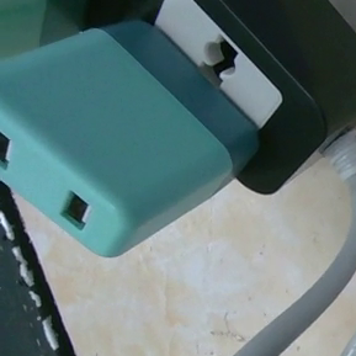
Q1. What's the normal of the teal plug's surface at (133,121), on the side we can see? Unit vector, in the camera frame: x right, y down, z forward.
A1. x=0.22, y=-0.47, z=-0.86

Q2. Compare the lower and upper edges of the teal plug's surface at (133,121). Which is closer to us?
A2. the lower edge

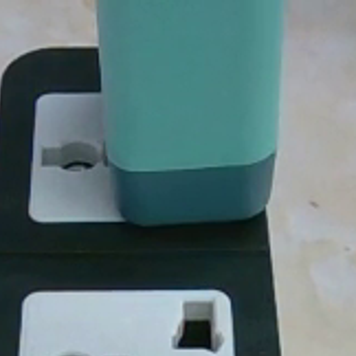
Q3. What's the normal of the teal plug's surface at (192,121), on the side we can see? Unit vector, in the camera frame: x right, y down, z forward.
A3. x=0.01, y=0.53, z=-0.85

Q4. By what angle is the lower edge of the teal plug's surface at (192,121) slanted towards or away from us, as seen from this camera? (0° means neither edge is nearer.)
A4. away from us by 29 degrees

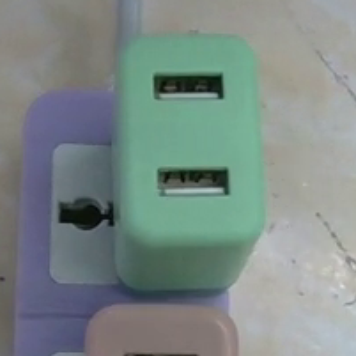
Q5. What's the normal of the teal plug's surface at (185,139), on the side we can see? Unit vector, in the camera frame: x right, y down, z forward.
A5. x=0.08, y=-0.37, z=-0.93

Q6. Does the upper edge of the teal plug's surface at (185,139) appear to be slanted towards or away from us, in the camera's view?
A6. away from us

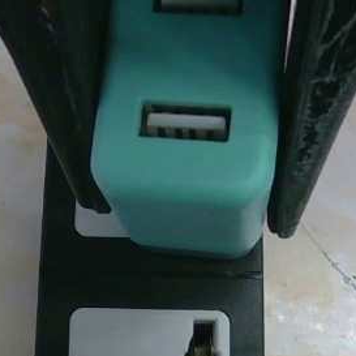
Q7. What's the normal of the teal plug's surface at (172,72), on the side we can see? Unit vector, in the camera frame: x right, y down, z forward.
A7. x=-0.05, y=-0.29, z=-0.96

